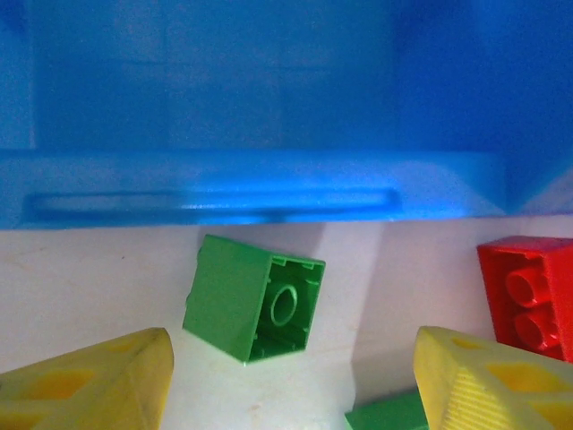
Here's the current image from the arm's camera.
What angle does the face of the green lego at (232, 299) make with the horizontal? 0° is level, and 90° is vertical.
49°.
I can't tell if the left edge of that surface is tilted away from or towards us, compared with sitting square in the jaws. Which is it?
Away.
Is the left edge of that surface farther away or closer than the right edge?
Farther away.
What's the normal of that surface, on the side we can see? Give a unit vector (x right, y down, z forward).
[-0.61, -0.18, -0.77]
